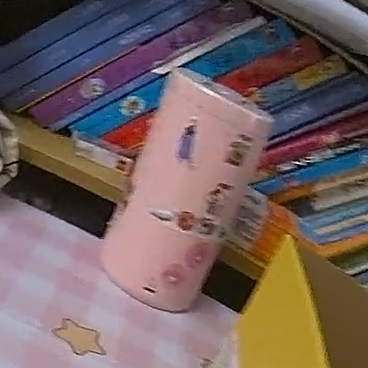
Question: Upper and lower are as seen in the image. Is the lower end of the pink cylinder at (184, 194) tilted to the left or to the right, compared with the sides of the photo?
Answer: Left.

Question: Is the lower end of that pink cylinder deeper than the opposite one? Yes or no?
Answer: Yes.

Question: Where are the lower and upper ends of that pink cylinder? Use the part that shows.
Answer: (135, 298) and (226, 88)

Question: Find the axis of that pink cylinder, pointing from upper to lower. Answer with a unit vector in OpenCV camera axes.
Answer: [-0.42, 0.87, 0.25]

